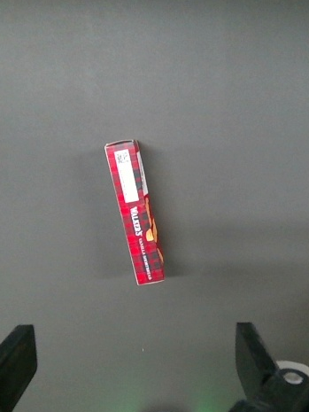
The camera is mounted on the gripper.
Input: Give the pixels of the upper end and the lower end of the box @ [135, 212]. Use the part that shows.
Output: [118, 141] and [152, 282]
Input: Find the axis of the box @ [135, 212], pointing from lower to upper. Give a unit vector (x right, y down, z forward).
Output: x=-0.22, y=-0.96, z=-0.20
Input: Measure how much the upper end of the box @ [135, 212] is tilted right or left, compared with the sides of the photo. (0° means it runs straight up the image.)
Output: 13 degrees left
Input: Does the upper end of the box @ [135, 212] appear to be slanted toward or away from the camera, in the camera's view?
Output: toward the camera
